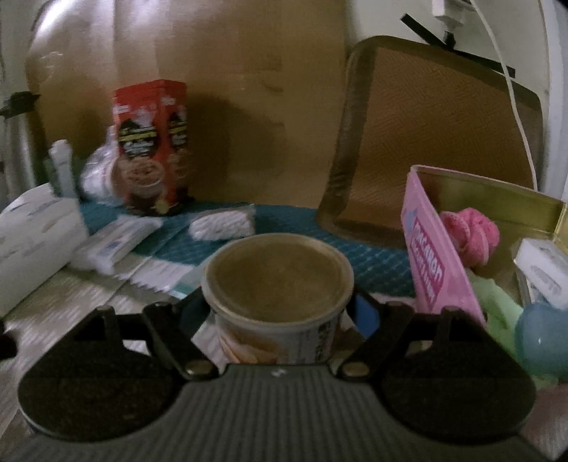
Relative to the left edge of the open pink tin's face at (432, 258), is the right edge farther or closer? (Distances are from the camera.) closer
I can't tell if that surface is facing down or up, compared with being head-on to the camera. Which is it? up
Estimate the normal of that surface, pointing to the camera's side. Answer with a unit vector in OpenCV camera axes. [-0.96, -0.10, 0.26]
